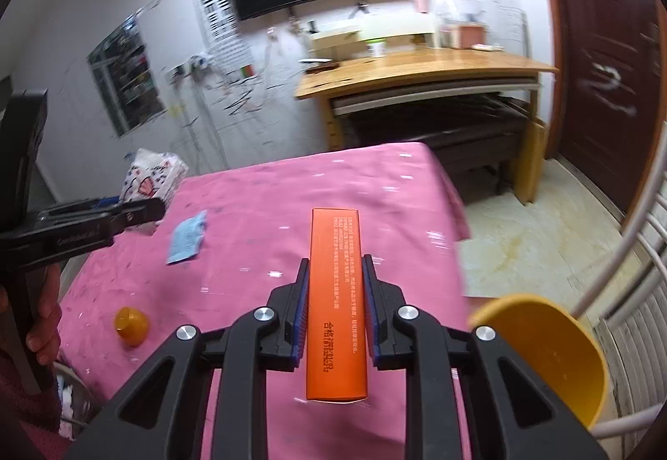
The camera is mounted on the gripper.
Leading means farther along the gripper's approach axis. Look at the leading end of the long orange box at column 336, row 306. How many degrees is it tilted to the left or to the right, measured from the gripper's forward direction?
0°
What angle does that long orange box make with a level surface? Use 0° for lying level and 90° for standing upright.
12°
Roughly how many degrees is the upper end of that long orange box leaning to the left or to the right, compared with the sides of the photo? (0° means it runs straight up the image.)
0°
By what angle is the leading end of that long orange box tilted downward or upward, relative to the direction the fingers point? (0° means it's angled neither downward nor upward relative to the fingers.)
up by 35°
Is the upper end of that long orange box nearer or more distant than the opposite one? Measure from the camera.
more distant
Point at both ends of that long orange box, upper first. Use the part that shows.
column 336, row 207 and column 336, row 403
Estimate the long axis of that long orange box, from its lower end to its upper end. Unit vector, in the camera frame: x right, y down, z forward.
(0.00, -0.83, 0.56)
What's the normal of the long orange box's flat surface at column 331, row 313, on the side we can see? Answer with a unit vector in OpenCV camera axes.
(0.04, -0.57, -0.82)
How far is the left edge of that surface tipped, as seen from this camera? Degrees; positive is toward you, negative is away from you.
2
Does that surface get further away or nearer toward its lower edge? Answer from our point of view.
nearer
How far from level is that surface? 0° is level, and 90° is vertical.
19°
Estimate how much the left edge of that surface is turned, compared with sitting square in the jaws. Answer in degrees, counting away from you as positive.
-2
